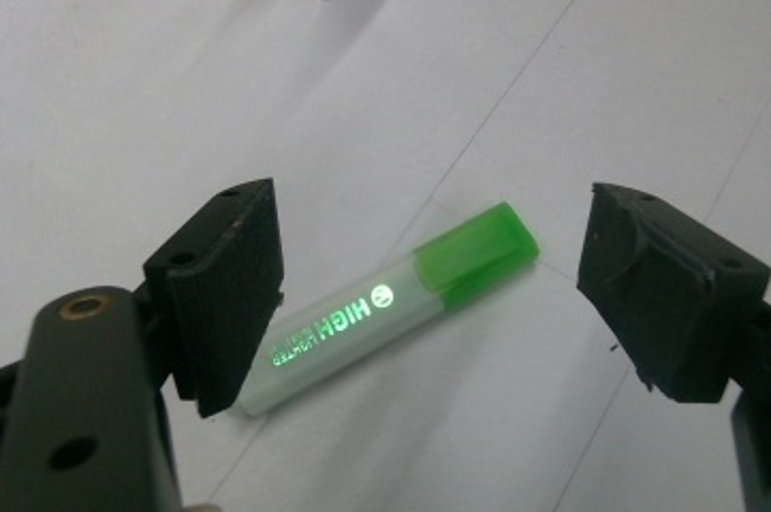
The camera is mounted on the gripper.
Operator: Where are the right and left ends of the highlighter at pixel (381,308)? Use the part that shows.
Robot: (526,225) and (227,397)
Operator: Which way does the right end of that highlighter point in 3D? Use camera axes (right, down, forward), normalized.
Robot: (0.87, -0.49, 0.06)
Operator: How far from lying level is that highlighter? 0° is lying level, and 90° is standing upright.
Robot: 0 deg.
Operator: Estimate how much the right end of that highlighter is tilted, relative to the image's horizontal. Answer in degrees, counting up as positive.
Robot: 30
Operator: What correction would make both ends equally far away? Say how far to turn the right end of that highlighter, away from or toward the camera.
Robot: 0 deg.
